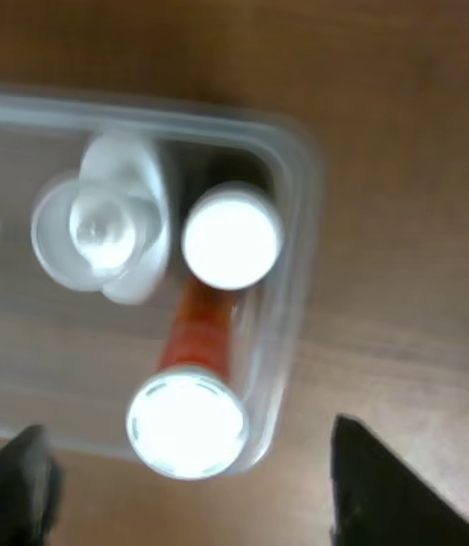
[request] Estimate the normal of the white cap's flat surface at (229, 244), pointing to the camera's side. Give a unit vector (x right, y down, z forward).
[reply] (0.05, 0.28, -0.96)
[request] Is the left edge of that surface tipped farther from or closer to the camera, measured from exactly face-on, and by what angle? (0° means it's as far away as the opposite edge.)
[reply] 3 degrees closer to the camera
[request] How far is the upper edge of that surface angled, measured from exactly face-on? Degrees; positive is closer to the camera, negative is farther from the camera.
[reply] 13
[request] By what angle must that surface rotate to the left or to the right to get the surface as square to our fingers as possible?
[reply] turn it 4 degrees to the right
